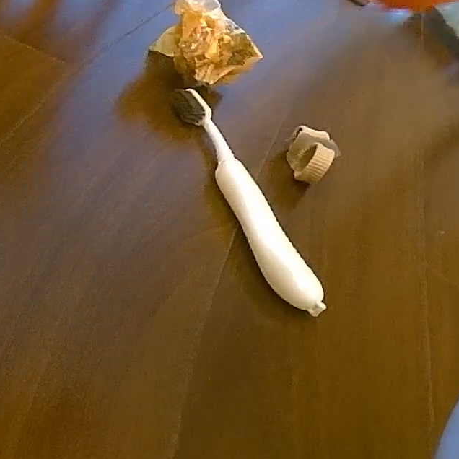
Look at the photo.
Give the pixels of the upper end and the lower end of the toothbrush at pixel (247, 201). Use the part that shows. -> (186, 84) and (312, 318)
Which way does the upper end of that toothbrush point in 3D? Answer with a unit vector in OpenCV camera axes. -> (-0.41, -0.75, 0.52)
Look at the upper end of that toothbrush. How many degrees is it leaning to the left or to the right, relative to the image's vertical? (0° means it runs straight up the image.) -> 28 degrees to the left
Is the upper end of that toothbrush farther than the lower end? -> Yes
